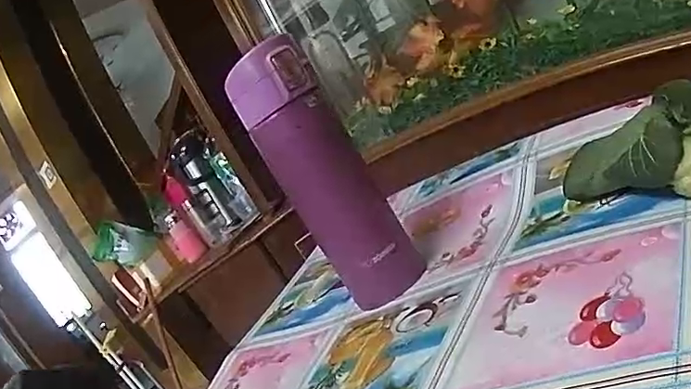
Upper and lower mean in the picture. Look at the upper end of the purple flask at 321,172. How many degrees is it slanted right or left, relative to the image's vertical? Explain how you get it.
Ends: upper 252,48; lower 397,296
Result: 30° left
